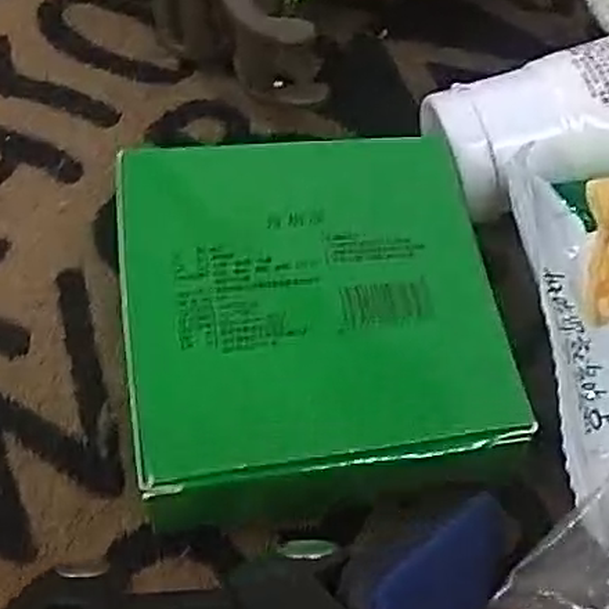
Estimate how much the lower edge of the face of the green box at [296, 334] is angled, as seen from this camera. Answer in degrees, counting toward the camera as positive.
33
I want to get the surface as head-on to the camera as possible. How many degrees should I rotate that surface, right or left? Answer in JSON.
{"turn": "left", "degrees": 3}
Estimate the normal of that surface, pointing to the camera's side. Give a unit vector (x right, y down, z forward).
x=0.05, y=-0.57, z=-0.82
